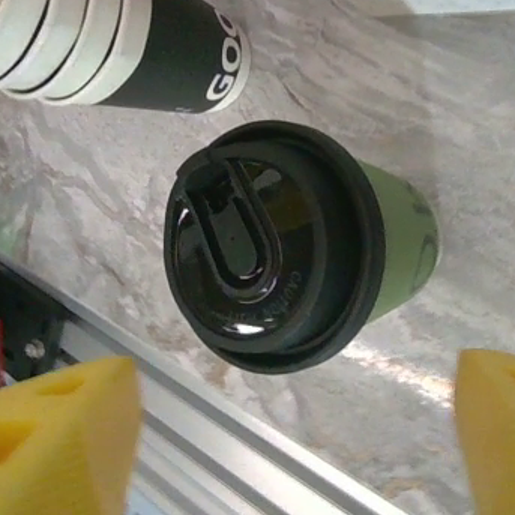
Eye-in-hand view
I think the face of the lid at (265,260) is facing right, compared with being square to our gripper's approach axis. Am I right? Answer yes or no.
no

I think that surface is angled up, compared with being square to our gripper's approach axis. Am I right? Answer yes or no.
yes

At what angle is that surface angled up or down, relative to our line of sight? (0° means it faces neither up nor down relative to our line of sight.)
3 degrees down

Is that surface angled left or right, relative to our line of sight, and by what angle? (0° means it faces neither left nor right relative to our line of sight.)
34 degrees left

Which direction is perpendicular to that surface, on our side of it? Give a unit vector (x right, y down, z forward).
x=-0.56, y=0.04, z=-0.82

